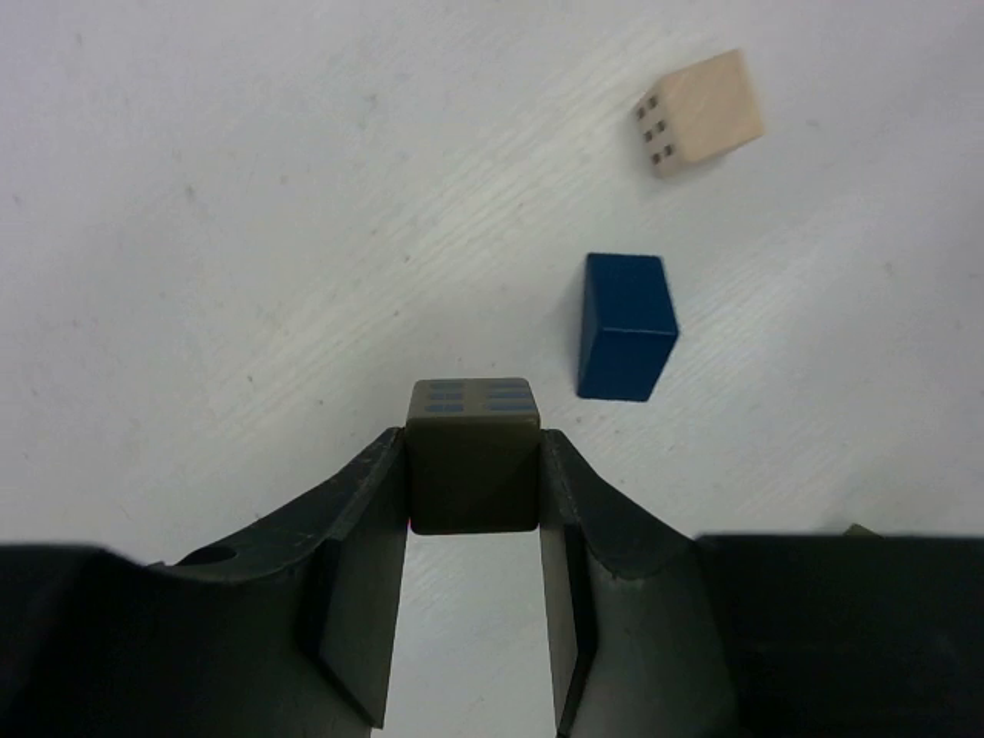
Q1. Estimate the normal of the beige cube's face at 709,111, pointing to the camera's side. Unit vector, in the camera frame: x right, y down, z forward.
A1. x=0.03, y=0.12, z=-0.99

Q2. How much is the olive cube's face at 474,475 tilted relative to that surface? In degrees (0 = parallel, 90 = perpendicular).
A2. 9 deg

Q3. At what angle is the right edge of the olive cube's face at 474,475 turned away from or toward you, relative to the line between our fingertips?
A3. 2 deg away

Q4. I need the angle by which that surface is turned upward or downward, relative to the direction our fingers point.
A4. 32 deg up

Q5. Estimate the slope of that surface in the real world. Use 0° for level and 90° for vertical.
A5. 9 deg

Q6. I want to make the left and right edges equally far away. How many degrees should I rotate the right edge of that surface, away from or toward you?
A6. turn it 1 deg toward me

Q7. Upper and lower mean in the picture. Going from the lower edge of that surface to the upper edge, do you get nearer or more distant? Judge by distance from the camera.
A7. nearer

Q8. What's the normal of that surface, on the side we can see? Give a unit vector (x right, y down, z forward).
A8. x=0.04, y=0.27, z=-0.96

